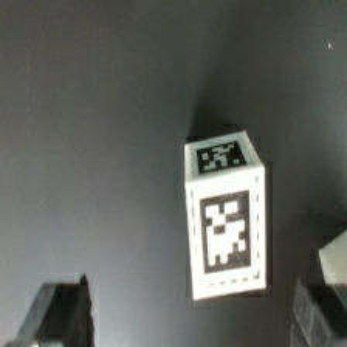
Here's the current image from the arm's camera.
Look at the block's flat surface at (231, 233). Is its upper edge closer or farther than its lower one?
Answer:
closer
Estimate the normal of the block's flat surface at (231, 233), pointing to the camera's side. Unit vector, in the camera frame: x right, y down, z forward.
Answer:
(-0.04, 0.34, -0.94)
